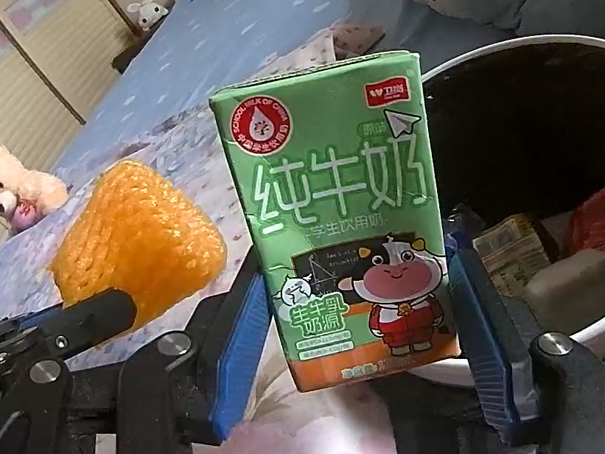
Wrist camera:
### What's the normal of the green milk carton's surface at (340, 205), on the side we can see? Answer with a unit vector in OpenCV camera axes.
[0.00, 0.37, -0.93]

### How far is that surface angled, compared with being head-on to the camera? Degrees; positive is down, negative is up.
19

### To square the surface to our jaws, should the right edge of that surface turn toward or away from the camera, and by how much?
Turn it toward the camera by 7°

